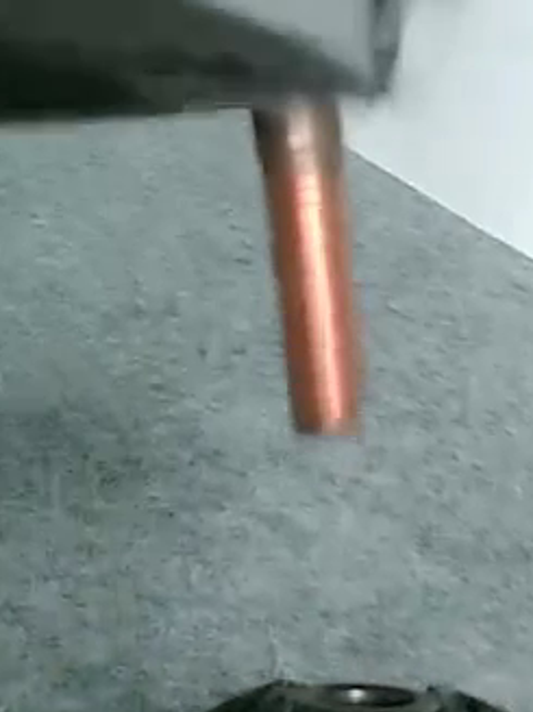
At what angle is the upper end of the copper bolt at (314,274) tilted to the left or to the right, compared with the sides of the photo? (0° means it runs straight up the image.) To the left by 6 degrees
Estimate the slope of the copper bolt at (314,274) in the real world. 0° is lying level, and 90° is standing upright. 49 degrees
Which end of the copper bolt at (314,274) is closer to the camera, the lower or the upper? The lower end
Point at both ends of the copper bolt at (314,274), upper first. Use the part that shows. (296,101) and (330,433)
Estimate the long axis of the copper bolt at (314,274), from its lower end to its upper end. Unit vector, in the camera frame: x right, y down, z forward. (-0.09, -0.99, 0.12)
